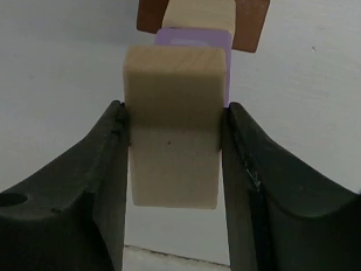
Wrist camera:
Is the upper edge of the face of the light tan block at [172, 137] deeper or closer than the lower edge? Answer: Closer.
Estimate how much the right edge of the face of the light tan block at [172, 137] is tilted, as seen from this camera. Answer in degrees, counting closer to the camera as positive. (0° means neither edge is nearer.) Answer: 5
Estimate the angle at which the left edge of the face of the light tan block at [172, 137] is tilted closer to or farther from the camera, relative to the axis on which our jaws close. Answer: Farther by 3°.
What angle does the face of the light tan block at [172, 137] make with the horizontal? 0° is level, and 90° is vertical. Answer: 4°.
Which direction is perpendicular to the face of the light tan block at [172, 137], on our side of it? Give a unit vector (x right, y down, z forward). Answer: [-0.06, 0.62, -0.78]
